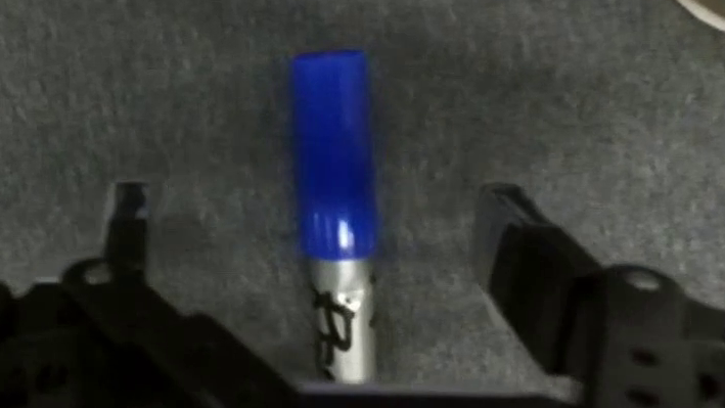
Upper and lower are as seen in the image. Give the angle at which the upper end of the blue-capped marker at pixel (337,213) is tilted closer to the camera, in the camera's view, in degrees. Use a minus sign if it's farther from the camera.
21
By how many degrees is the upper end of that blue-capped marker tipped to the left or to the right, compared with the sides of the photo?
To the left by 4 degrees.
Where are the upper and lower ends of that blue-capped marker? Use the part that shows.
(325,52) and (350,381)
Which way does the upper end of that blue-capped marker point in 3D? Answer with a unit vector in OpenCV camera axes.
[-0.05, -0.94, -0.33]
